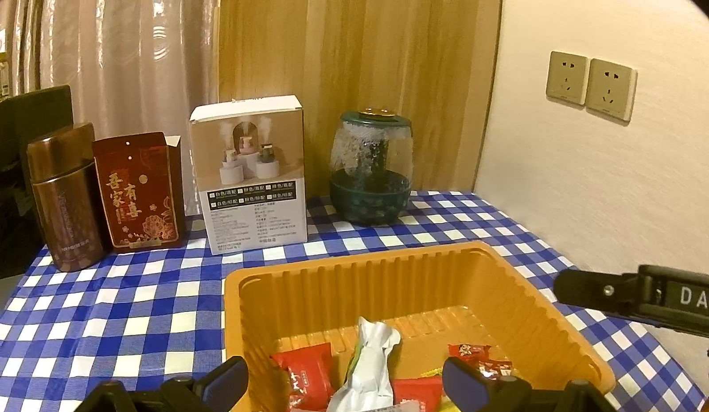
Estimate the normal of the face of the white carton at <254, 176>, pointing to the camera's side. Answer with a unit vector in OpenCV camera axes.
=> [0.28, 0.40, -0.87]
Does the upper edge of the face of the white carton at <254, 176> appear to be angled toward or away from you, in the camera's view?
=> toward
